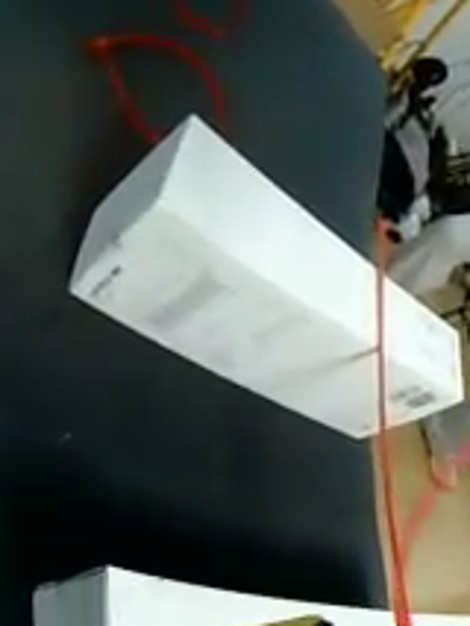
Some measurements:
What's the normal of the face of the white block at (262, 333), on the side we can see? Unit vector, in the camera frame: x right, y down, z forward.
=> x=-0.13, y=0.83, z=-0.54
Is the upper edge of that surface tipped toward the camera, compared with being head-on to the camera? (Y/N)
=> Y
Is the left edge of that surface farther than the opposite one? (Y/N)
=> Y
